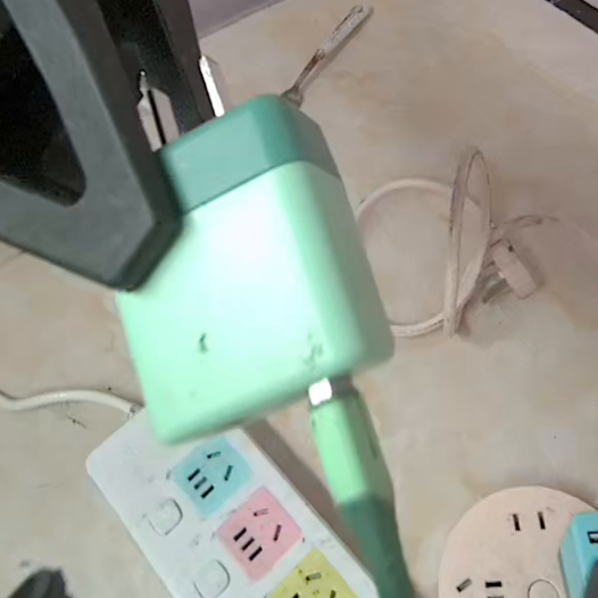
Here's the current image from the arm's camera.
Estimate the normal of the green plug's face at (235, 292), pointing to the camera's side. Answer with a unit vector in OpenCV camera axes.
x=-0.37, y=-0.02, z=-0.93
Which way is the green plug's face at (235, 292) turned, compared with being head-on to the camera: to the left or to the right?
Left
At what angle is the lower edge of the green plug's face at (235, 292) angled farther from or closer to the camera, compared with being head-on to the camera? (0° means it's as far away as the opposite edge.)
2 degrees closer
